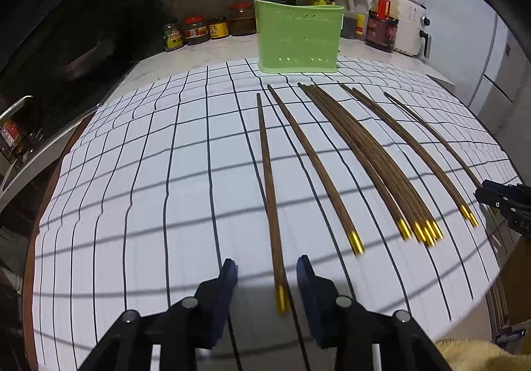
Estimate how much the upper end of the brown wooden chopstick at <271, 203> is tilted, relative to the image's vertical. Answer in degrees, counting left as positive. 6
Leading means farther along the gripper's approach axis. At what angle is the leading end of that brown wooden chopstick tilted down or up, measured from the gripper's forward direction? up by 45 degrees
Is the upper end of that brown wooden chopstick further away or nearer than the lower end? further away
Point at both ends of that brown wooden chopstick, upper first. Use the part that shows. <258, 93> and <283, 313>
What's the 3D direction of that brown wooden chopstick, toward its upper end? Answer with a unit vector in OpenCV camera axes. [-0.08, -0.79, 0.61]
